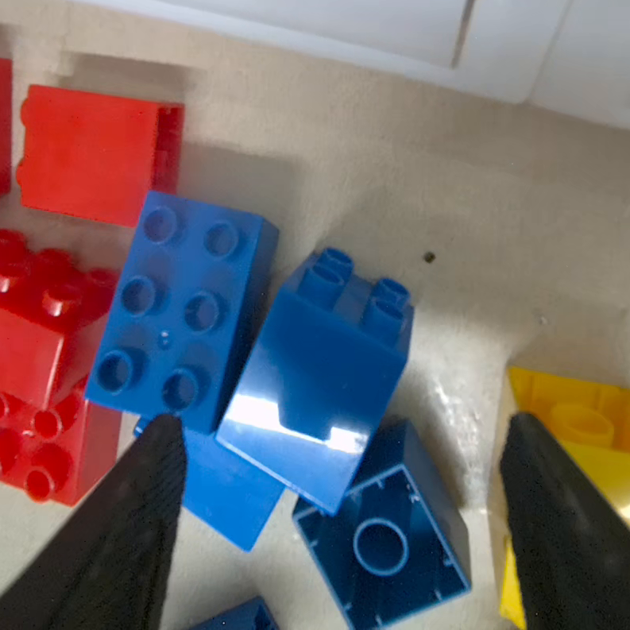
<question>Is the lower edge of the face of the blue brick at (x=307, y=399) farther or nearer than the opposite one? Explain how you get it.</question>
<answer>Normal (right, down, forward): [-0.21, 0.32, -0.92]
Result: Farther</answer>
